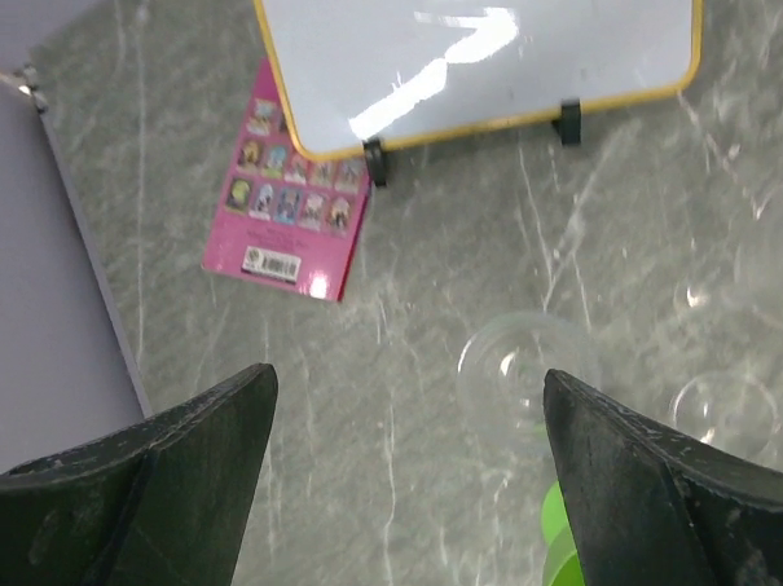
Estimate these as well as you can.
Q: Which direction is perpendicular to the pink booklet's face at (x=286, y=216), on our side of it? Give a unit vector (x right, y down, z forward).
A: x=-0.25, y=-0.14, z=-0.96
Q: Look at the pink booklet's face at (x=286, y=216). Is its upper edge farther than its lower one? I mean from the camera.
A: Yes
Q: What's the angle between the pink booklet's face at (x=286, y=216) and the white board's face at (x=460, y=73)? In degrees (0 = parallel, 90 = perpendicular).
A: 31 deg
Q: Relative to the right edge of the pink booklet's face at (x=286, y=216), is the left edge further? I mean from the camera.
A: Yes
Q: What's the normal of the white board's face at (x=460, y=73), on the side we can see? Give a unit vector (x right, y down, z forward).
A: x=-0.12, y=0.38, z=-0.92
